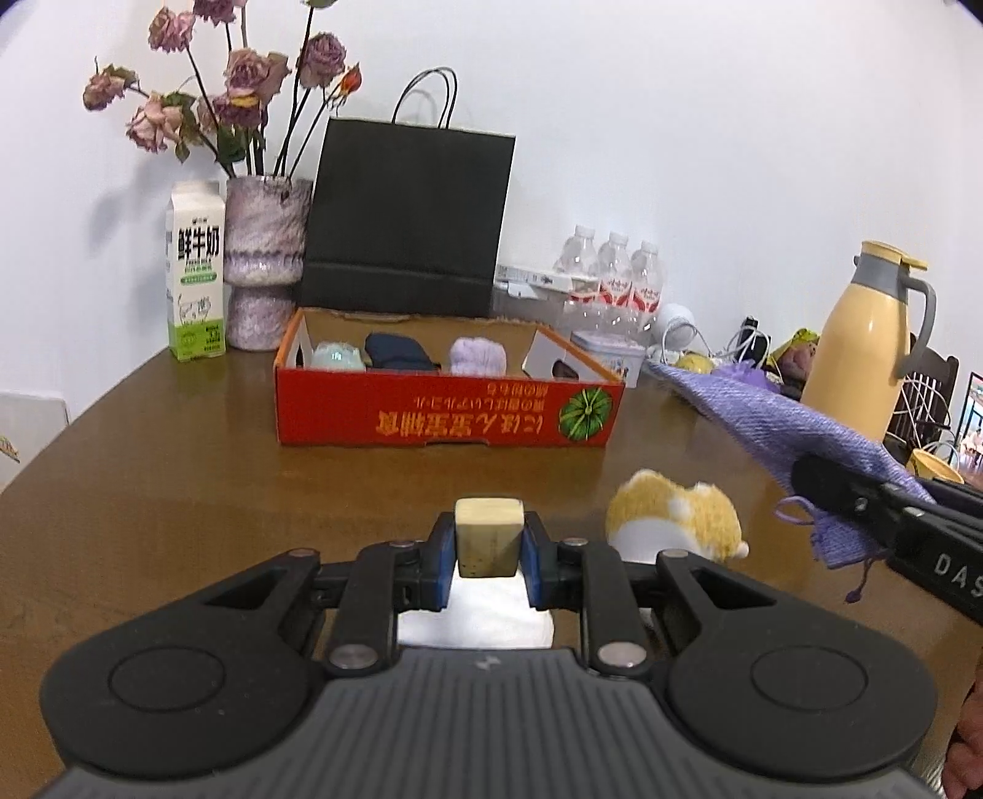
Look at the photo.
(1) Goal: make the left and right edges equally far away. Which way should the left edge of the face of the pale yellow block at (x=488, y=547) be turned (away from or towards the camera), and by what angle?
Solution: Turn it away from the camera by 1°
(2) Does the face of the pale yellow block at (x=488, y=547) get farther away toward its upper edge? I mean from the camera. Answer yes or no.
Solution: No
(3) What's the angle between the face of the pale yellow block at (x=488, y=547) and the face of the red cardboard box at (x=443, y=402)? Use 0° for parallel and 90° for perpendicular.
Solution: 20°
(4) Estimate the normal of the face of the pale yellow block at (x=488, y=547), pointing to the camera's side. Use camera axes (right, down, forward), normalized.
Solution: [0.02, 0.25, -0.97]
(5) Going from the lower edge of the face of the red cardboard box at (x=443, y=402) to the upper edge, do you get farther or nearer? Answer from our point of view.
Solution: Nearer
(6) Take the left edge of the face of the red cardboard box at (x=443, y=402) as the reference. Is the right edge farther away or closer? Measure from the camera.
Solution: Farther away
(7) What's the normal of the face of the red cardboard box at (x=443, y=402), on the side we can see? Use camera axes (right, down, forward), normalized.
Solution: [0.29, 0.44, -0.85]
